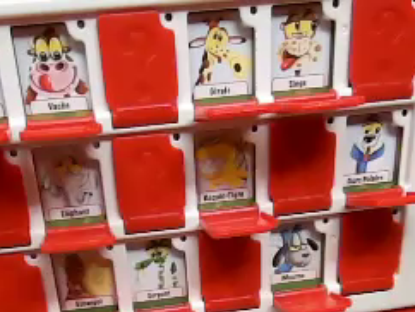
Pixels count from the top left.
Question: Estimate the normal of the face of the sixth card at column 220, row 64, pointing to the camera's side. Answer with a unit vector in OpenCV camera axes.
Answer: [0.23, 0.17, -0.96]

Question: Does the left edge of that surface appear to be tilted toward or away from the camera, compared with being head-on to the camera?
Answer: toward

